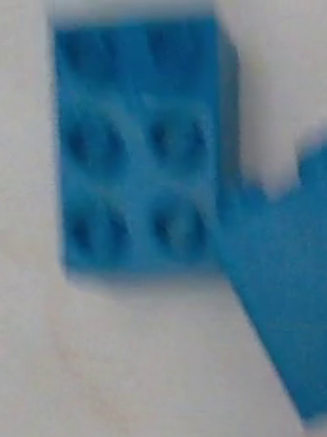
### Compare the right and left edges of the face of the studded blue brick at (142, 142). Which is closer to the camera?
the right edge

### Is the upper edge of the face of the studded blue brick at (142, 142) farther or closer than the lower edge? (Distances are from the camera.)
farther

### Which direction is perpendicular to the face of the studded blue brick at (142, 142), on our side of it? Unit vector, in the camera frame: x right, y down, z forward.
x=-0.30, y=-0.20, z=-0.93

